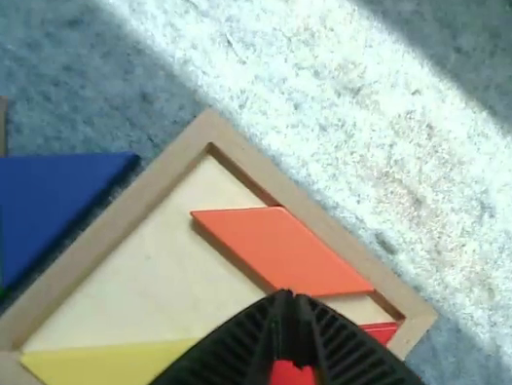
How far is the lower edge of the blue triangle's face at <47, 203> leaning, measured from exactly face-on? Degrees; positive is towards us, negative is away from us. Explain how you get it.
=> Normal (right, down, forward): (0.00, -0.17, -0.99)
Result: 9
